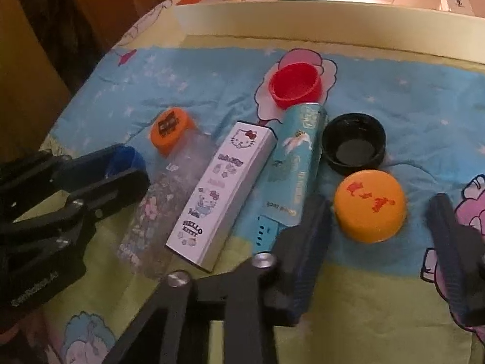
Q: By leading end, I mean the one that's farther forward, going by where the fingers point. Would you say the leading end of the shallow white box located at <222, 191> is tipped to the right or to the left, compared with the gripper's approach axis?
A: right
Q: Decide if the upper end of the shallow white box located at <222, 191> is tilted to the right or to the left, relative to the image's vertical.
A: right
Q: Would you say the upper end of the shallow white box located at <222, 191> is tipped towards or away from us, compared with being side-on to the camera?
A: away
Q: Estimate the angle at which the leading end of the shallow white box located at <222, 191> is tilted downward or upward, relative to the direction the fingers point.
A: 36° up
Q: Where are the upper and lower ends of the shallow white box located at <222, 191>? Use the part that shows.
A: <262, 124> and <186, 260>
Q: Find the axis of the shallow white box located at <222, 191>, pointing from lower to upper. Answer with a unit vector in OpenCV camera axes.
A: (0.49, -0.83, 0.28)
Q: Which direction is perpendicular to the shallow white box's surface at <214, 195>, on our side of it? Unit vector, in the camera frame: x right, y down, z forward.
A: (-0.40, -0.49, -0.77)
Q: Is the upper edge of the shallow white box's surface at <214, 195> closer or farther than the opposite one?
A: farther
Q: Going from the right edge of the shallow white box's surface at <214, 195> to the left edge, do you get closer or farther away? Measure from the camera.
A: farther away
